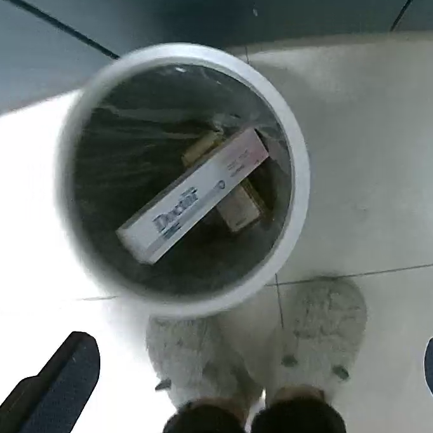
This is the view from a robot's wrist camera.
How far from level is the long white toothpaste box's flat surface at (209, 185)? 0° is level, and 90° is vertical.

44 degrees

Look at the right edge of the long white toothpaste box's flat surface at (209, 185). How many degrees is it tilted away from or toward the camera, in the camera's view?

away from the camera by 30 degrees

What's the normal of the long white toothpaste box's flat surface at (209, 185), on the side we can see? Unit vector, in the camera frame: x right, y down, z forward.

x=0.50, y=-0.12, z=-0.86

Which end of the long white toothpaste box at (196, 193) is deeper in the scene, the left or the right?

the right end

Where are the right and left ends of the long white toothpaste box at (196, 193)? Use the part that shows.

(263, 135) and (131, 253)

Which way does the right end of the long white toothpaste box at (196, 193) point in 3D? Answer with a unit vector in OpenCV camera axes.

x=0.65, y=-0.62, z=0.43

